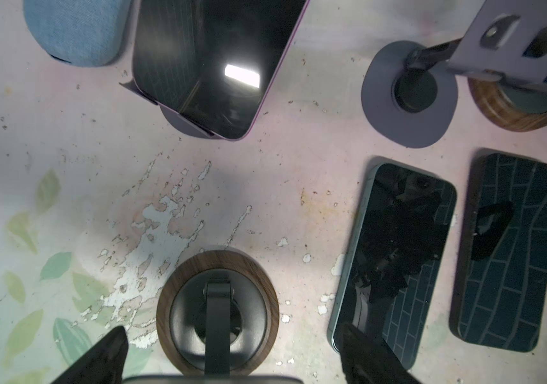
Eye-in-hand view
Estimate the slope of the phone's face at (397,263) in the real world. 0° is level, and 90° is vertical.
2°.
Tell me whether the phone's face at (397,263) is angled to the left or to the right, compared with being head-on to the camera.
Right.
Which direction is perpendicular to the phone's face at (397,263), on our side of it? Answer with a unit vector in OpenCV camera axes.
(0.23, -0.08, -0.97)
